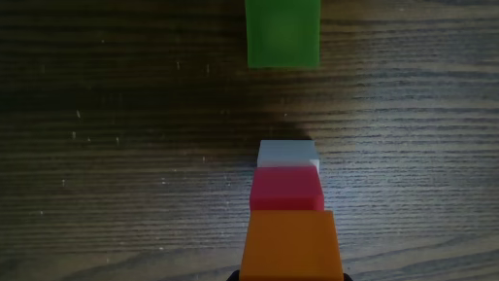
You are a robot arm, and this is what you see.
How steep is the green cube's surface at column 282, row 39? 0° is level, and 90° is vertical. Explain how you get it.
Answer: Normal (right, down, forward): (-0.08, 0.31, -0.95)
Up: (-0.08, 0.30, -0.95)
Result: 1 degree.
